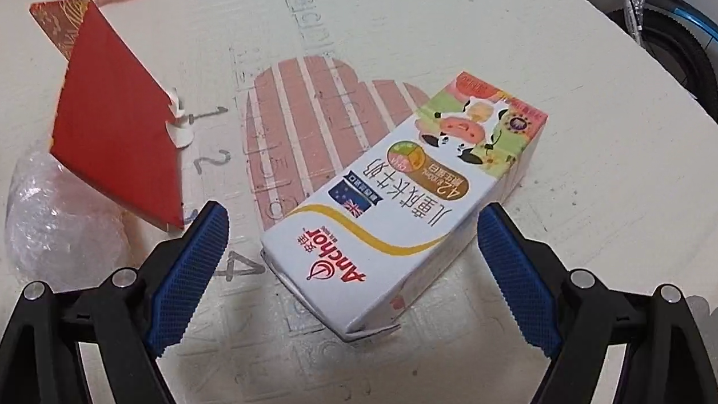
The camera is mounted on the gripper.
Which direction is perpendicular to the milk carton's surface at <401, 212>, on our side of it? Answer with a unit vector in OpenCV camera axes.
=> [-0.09, -0.50, -0.86]
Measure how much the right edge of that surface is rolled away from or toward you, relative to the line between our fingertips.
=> 6° toward
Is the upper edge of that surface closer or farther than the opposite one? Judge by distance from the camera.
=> farther
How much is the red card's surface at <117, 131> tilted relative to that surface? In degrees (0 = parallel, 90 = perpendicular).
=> 86°
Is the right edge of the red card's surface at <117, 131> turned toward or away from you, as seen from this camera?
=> away
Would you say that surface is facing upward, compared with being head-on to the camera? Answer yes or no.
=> yes
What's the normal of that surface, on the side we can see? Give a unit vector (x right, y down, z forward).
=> [0.95, -0.33, 0.01]
